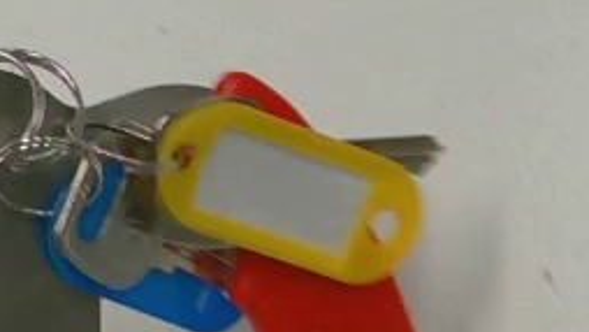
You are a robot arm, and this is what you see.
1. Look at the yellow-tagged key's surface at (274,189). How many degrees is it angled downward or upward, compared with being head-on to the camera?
5° down
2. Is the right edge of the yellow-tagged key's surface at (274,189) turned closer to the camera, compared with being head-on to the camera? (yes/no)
No
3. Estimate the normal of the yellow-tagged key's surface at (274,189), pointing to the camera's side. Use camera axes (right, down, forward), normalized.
x=0.49, y=0.05, z=-0.87
